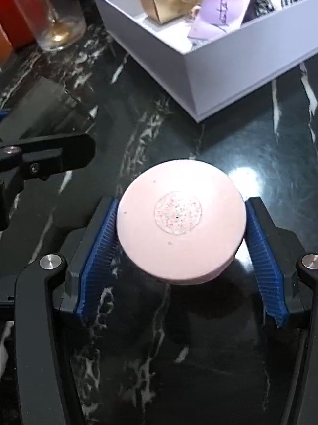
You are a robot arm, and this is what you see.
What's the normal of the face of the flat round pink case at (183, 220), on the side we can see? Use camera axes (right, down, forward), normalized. [-0.19, -0.35, -0.92]
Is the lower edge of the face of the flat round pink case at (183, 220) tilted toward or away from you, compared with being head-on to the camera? Toward
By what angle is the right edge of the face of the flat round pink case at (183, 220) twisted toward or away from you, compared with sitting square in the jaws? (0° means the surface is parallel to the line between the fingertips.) Toward by 7°
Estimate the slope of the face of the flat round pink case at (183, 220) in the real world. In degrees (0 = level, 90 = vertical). 8°
